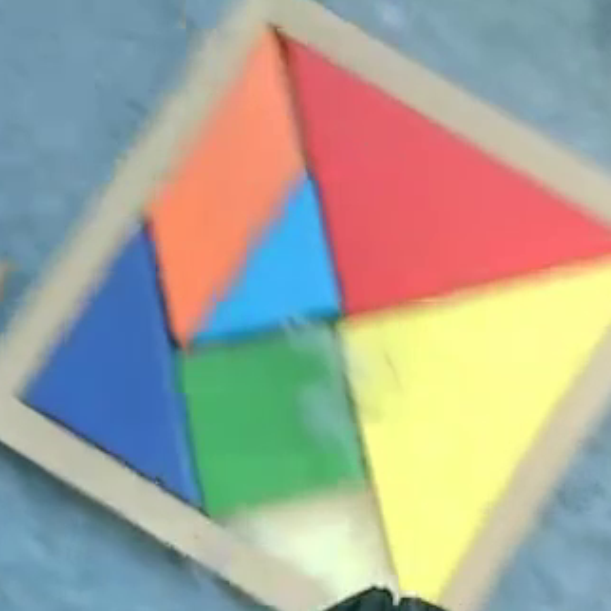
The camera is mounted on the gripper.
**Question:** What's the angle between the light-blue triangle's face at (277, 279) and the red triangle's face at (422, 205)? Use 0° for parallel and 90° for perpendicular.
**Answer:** 1 deg

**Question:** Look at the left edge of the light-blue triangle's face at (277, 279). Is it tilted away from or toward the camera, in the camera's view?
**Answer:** Away from the camera

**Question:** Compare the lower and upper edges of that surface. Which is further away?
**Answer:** The upper edge

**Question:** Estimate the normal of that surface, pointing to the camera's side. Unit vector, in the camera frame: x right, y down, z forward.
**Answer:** [-0.18, -0.24, -0.95]

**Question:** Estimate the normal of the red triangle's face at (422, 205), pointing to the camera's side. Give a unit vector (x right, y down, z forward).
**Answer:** [-0.16, -0.24, -0.96]

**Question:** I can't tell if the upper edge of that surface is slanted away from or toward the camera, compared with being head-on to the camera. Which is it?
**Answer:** Away from the camera

